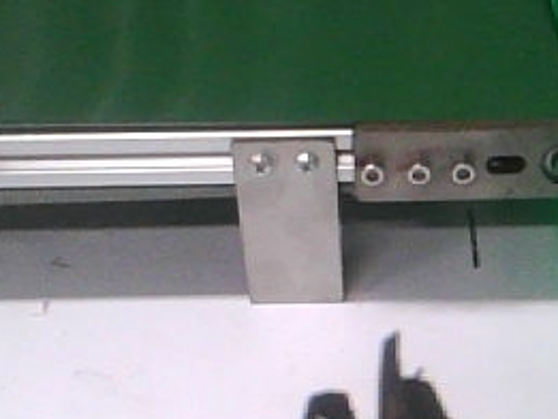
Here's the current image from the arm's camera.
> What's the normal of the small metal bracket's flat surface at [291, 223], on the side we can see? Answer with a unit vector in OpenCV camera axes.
(-0.07, 0.58, -0.81)
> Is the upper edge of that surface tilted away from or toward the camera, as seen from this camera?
toward the camera
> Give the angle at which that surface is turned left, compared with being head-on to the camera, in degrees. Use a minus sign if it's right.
4
